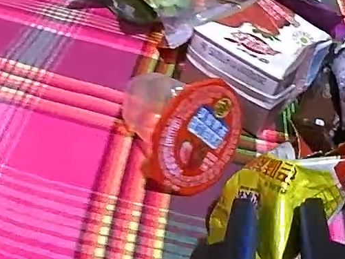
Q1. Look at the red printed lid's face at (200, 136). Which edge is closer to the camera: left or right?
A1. left

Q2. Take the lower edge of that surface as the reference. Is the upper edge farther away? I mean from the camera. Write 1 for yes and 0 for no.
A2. 0

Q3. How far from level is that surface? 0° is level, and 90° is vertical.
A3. 68°

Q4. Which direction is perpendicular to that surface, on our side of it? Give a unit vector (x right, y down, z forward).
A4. x=0.61, y=0.34, z=-0.72

